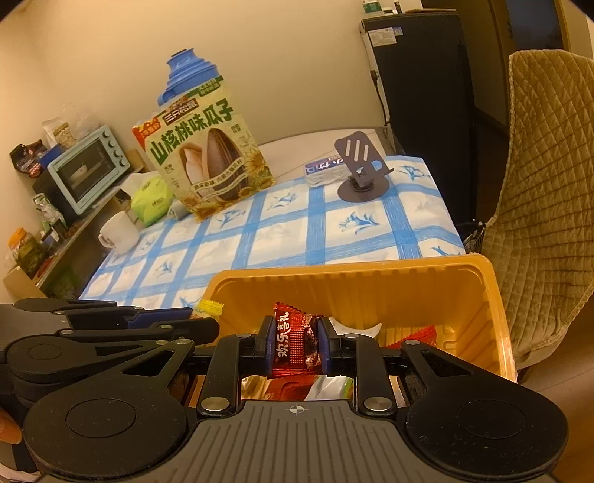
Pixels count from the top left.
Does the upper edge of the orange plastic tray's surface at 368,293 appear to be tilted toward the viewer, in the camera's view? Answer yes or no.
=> Yes.
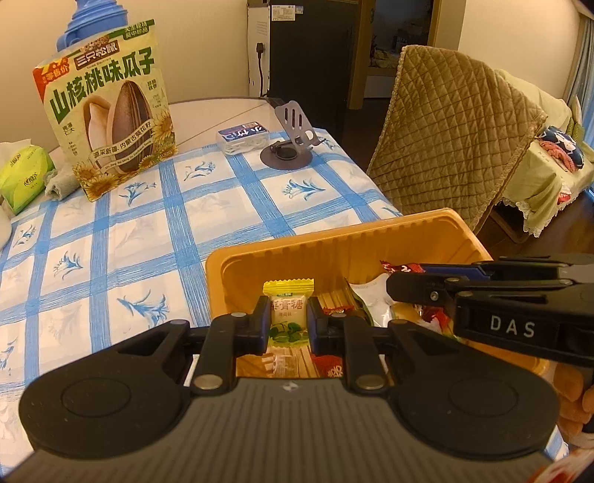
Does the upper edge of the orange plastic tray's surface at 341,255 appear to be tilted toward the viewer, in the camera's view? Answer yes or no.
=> Yes.
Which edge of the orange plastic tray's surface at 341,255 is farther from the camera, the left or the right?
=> Right.
